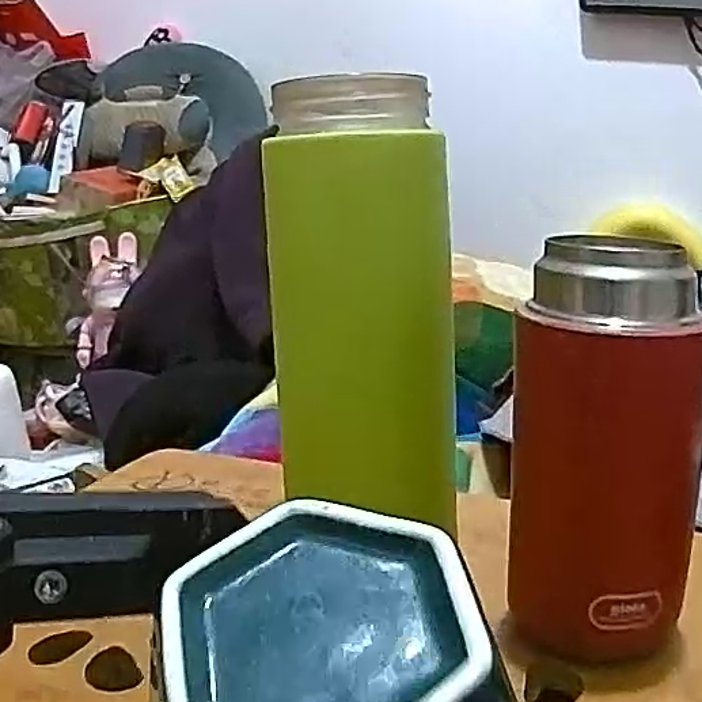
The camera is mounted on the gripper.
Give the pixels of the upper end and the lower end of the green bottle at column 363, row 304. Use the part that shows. column 351, row 74 and column 372, row 536
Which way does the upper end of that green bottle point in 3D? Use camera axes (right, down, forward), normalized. x=-0.05, y=-0.97, z=-0.24
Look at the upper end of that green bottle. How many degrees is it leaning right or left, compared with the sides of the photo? 3° left.
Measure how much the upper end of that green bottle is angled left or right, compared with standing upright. 0°.
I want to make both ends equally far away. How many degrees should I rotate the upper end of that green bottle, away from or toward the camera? Turn it 12° away from the camera.
